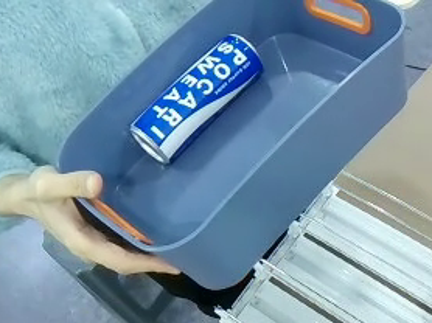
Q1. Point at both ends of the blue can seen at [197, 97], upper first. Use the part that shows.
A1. [249, 44] and [147, 152]

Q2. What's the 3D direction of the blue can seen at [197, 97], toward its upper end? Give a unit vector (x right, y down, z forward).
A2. (0.63, -0.74, 0.25)

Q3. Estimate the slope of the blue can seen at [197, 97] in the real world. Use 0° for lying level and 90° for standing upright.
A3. 0 degrees

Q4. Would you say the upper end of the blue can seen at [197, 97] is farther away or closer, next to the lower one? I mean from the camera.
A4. farther away

